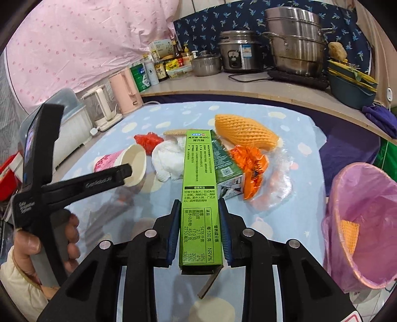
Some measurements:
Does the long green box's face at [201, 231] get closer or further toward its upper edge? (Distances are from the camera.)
Further.
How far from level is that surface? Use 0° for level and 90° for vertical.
13 degrees.
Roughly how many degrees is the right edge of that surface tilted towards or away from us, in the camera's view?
3 degrees away.
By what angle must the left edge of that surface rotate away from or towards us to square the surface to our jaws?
Turn it 2 degrees away from us.
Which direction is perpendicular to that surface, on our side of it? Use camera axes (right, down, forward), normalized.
x=0.03, y=-0.68, z=-0.73
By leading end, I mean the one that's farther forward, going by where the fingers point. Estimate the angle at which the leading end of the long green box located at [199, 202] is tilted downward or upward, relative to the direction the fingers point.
32 degrees up.
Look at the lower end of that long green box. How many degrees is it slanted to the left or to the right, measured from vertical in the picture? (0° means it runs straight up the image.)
1 degree right.
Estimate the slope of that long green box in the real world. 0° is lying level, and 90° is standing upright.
3 degrees.
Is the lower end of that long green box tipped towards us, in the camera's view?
Yes.
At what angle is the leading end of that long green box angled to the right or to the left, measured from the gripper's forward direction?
1 degree left.
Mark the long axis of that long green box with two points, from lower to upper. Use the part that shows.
[200, 274] and [198, 129]
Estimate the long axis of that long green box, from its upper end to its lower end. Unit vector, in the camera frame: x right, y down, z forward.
x=0.01, y=0.71, z=-0.70
